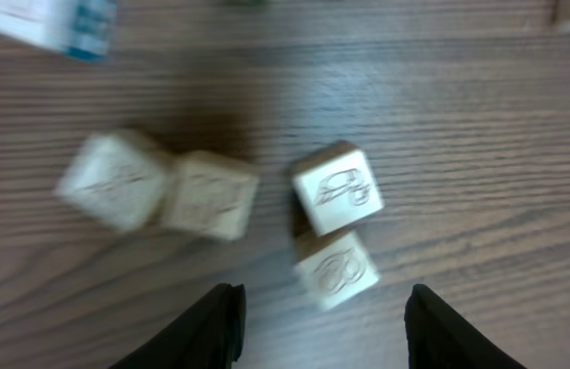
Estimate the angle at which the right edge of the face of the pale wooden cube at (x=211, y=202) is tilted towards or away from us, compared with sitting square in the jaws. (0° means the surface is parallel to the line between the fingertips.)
7 deg away.
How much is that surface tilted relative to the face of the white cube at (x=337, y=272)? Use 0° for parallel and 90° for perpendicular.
2 deg.
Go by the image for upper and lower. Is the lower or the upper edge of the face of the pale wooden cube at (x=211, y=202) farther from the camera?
Lower.
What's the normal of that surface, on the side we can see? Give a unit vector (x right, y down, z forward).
(0.03, 0.19, -0.98)
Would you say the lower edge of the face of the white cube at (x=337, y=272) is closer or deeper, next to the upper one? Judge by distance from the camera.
Deeper.
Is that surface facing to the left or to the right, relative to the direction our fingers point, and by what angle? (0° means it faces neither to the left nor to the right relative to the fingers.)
6 deg right.
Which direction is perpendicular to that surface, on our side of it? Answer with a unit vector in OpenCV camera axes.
(0.02, 0.23, -0.97)
